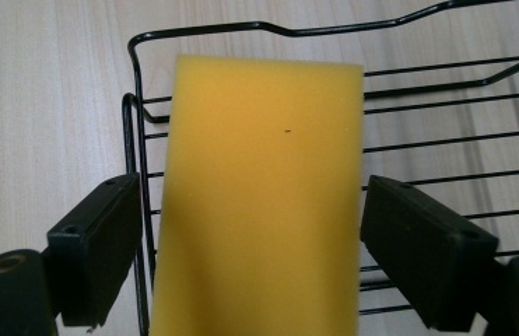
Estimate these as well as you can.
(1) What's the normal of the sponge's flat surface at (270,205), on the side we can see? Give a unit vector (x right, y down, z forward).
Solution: (0.09, -0.12, -0.99)
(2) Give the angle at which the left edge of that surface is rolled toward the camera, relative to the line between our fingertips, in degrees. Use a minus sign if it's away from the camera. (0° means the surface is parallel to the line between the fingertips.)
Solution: -2
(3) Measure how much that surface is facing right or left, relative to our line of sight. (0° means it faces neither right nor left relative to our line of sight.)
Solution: right by 7°
